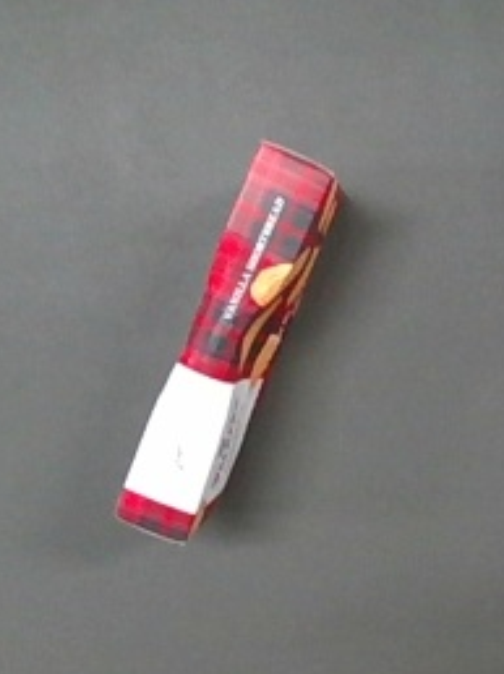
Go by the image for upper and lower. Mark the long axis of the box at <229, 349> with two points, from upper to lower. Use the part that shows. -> <302, 158> and <157, 535>
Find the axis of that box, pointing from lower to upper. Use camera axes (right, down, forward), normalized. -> (0.37, -0.93, 0.01)
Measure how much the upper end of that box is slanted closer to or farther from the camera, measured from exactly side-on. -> 1° closer
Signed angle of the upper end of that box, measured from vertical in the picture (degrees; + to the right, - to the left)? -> 21
